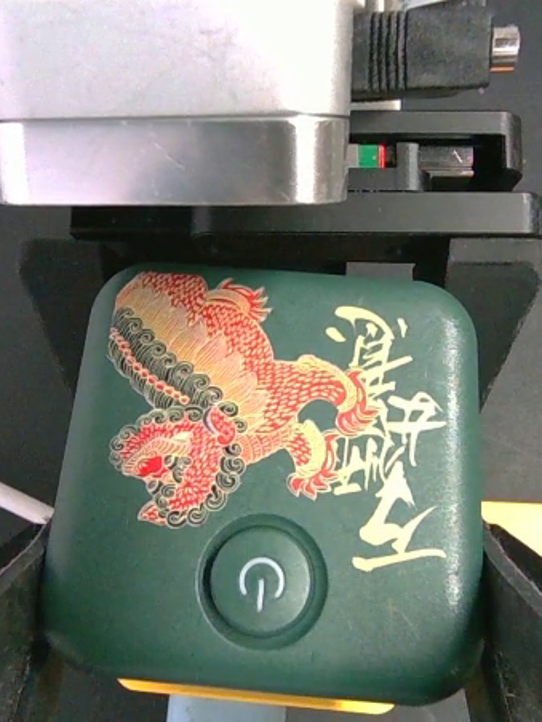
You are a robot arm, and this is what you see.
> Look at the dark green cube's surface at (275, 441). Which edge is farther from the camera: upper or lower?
Upper
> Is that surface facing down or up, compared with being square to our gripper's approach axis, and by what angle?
45° up
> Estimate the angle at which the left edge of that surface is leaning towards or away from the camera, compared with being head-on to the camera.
1° towards
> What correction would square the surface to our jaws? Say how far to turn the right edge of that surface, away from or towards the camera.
0°
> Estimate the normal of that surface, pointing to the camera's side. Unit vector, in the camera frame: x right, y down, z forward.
(0.01, -0.31, -0.95)
